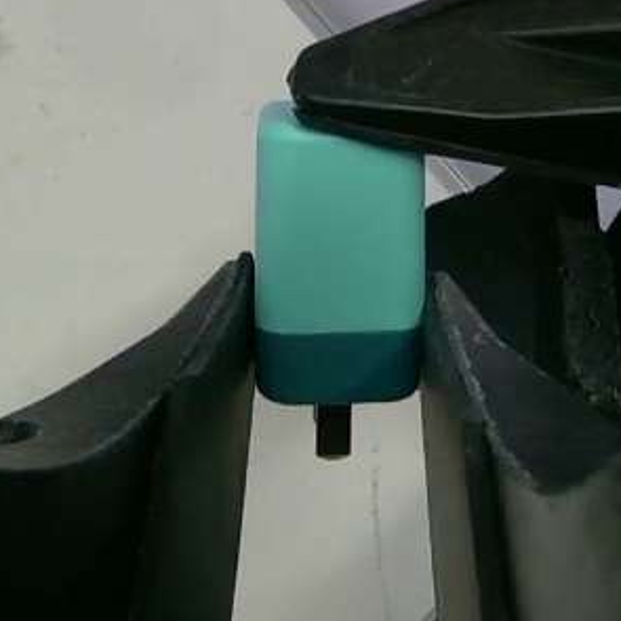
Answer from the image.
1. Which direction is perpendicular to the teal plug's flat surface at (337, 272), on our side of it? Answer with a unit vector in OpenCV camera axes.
x=0.00, y=0.29, z=-0.96
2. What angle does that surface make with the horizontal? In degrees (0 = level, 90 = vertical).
56 degrees
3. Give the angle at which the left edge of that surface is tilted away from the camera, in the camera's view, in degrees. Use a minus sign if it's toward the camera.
-2
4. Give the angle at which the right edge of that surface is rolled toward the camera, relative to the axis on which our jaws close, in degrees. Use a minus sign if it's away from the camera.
-5
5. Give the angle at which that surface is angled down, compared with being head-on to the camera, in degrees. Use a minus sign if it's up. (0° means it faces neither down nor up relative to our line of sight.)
14
